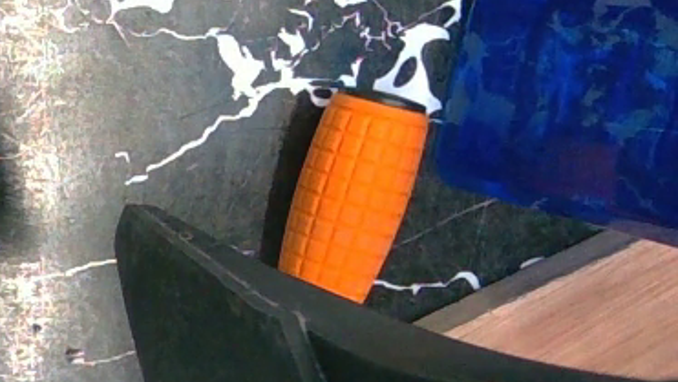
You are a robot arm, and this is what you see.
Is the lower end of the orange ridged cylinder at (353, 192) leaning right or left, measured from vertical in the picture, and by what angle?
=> Left by 18 deg.
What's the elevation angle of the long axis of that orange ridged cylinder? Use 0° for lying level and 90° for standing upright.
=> 6 deg.
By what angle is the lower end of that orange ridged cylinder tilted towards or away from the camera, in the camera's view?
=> Away from the camera by 6 deg.
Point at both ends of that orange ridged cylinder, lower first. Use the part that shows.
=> (322, 289) and (383, 95)
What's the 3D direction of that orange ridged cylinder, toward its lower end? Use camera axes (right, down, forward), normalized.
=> x=-0.28, y=0.95, z=0.11
